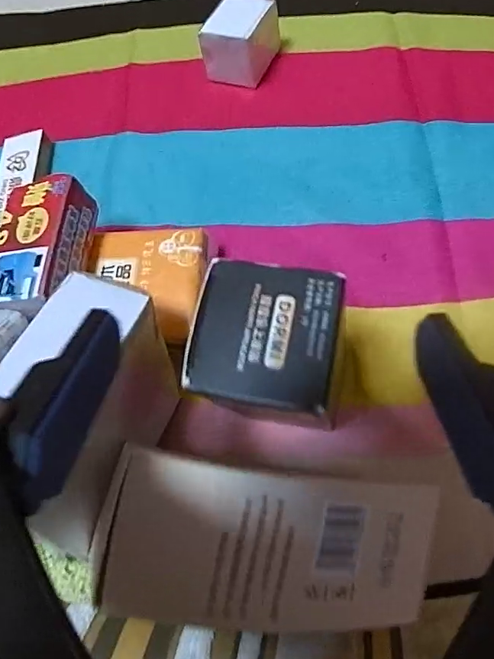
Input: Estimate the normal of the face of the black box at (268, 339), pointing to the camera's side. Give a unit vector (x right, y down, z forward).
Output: [-0.15, -0.24, -0.96]
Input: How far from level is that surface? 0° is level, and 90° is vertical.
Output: 3 deg
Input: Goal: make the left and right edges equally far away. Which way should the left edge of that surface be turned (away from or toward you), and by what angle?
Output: turn it toward me by 7 deg
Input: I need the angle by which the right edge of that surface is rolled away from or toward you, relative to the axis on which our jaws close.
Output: toward by 6 deg
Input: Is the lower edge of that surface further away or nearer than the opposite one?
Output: nearer
